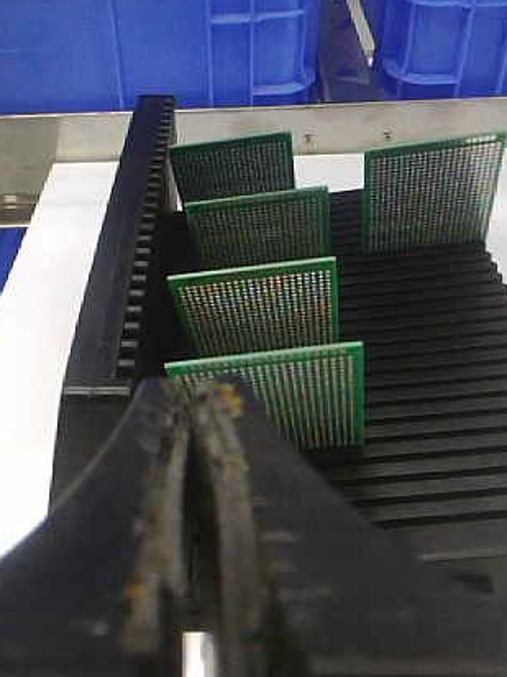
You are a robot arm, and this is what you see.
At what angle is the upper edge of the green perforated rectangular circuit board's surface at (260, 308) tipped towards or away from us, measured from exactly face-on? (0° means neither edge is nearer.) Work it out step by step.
Normal (right, down, forward): [0.13, 0.78, -0.61]
Result: Towards us by 50 degrees
